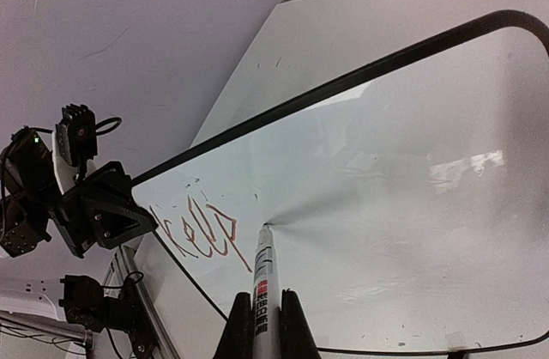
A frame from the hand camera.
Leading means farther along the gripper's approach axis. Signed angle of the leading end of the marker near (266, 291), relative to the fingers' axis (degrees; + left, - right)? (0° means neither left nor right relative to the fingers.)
1
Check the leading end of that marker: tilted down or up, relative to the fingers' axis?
Down
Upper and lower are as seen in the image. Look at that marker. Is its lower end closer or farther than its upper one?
Closer
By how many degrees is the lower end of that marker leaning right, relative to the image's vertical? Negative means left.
1
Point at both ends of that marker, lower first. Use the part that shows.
(267, 358) and (265, 224)
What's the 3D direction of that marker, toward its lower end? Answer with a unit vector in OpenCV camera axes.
(0.03, 0.14, -0.99)
